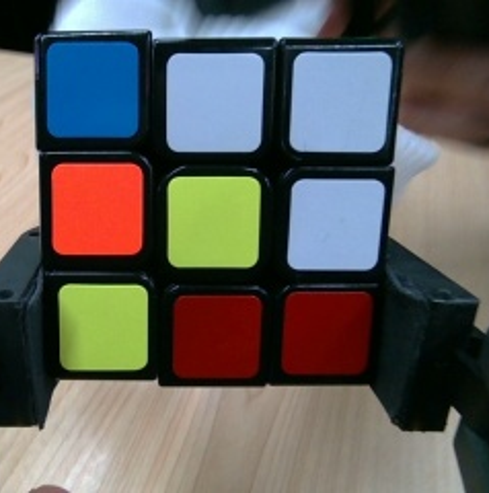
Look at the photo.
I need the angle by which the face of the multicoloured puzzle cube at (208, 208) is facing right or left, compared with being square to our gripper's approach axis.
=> 1 degree left
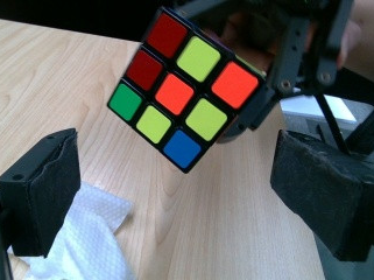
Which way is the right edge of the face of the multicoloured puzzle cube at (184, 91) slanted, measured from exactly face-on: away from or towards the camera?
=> towards
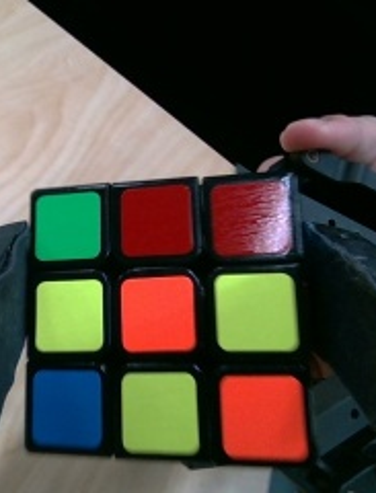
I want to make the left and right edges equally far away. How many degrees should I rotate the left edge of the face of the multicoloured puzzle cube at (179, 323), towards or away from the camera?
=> turn it 3 degrees towards the camera
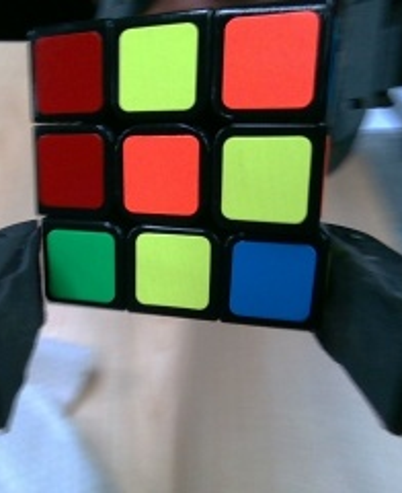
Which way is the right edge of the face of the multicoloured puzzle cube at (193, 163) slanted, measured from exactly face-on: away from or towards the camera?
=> towards
